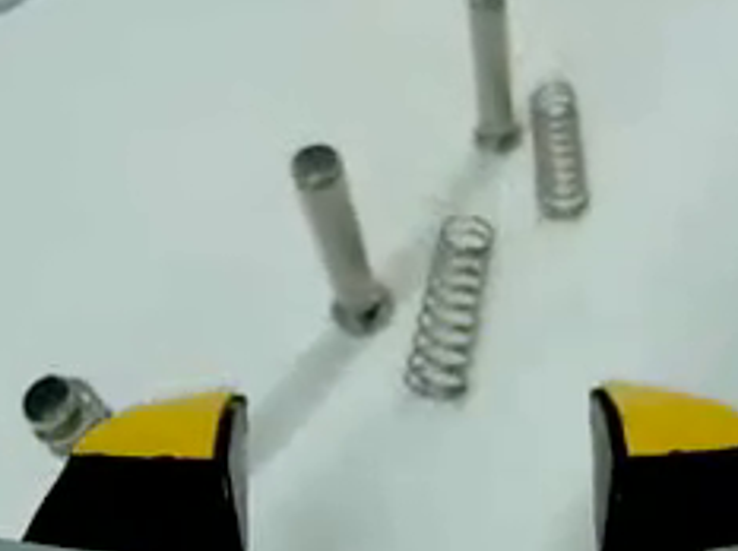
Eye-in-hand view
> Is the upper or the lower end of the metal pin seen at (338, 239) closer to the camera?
the upper end
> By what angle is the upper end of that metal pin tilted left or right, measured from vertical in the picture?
18° left
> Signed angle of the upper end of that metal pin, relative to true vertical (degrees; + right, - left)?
0
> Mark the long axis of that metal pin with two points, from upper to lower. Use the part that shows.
(309, 146) and (369, 332)
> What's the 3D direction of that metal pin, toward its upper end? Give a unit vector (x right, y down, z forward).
x=-0.17, y=-0.59, z=-0.79
